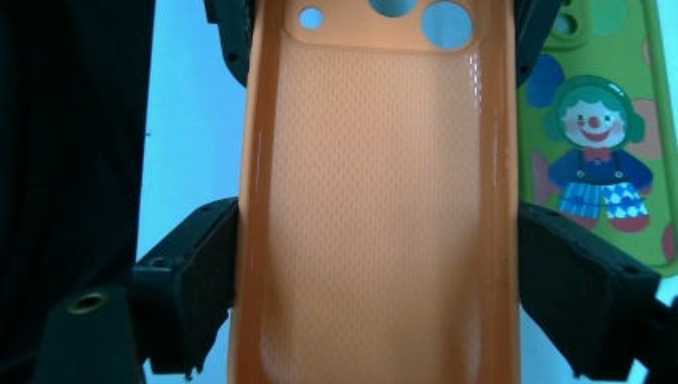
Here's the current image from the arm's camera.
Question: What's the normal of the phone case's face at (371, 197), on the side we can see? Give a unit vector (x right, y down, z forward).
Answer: (0.03, -0.15, -0.99)

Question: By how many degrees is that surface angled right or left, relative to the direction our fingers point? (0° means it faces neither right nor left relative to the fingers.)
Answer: right by 2°

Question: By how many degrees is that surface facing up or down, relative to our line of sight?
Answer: up by 8°

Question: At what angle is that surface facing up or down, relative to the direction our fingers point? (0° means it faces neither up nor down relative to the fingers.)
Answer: up by 27°

